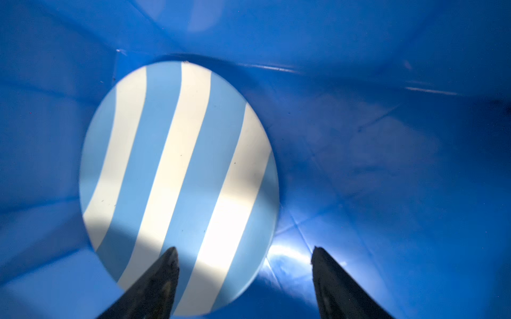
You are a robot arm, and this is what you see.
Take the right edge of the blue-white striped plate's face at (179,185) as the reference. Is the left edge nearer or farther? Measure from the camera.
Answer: Farther.
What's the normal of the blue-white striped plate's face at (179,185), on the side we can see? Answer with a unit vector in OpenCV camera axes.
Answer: (-0.23, 0.04, -0.97)
